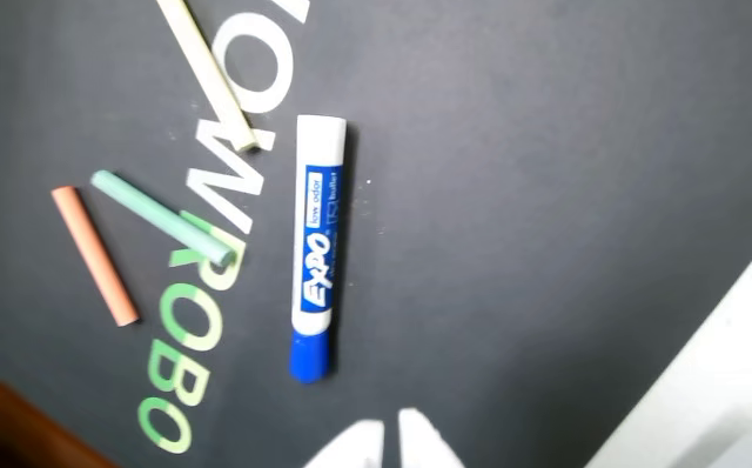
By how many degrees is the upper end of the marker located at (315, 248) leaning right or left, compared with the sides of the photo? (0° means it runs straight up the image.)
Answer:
right by 3°
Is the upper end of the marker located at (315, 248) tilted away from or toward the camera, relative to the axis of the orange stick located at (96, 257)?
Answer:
toward the camera
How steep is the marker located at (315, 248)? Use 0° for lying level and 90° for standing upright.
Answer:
1°
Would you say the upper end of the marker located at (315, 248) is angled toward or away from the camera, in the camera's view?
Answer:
toward the camera
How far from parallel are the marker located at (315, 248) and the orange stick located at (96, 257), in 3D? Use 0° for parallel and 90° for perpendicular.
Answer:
28°
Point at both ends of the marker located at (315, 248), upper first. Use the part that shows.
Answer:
(321, 116) and (308, 382)
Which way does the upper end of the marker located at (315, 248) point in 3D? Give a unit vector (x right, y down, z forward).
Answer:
(0.09, -0.95, -0.31)
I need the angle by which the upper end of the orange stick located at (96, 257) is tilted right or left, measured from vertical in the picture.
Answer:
left by 26°
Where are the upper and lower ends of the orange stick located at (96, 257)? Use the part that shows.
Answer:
(62, 187) and (129, 323)
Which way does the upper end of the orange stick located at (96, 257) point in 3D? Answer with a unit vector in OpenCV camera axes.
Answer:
(-0.36, -0.92, -0.14)
